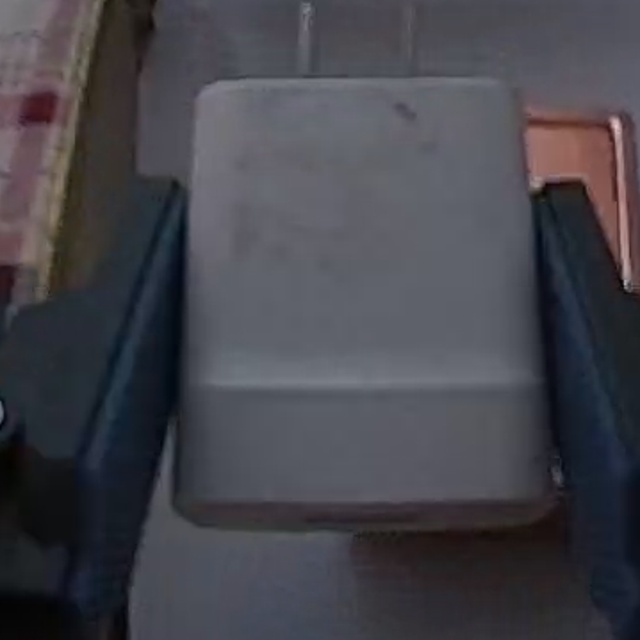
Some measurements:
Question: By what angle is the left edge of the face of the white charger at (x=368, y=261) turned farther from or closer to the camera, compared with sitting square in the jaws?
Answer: Farther from the camera by 3 deg.

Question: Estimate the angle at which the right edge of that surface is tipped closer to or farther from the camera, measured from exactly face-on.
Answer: Closer to the camera by 2 deg.

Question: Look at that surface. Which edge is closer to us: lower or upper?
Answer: The lower edge.

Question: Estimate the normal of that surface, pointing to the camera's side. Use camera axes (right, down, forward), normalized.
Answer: (-0.06, -0.39, -0.92)

